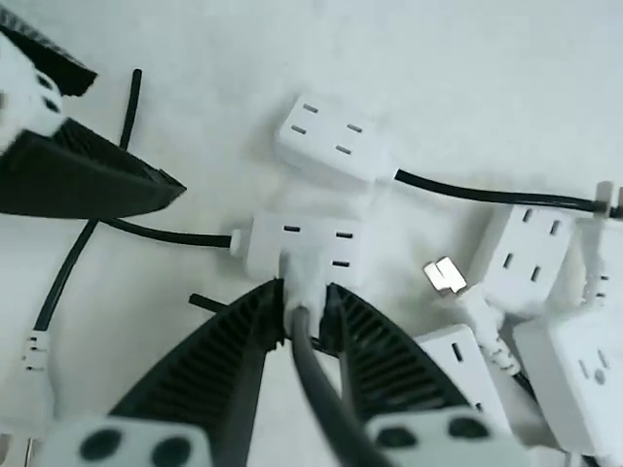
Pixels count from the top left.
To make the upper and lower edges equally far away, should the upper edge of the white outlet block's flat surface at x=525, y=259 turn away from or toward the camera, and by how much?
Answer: turn it 8 degrees toward the camera
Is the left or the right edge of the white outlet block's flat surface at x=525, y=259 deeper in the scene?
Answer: the right edge
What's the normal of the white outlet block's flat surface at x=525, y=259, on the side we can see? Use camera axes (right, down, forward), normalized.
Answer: x=0.09, y=-0.17, z=-0.98
